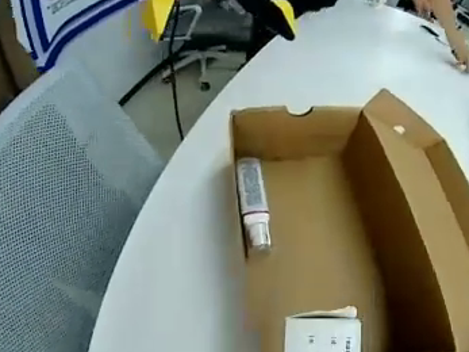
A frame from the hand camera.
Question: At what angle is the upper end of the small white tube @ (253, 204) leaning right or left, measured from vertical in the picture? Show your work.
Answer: Ends: upper (245, 157); lower (261, 251)
Result: left by 10°

